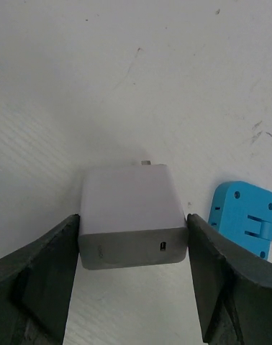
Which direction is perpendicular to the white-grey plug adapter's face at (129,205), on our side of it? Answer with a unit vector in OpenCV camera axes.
[-0.04, -0.78, -0.62]
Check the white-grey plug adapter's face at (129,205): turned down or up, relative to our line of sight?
Up
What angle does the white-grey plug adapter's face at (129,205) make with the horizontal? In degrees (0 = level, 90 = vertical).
50°
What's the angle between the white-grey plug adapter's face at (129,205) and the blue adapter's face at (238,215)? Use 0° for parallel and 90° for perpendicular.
50°
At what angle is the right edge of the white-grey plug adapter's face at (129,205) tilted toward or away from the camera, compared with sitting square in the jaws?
Toward by 2°
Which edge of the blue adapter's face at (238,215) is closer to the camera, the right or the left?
Left
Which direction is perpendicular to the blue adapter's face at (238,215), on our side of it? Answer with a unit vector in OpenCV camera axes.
[0.33, -0.10, -0.94]
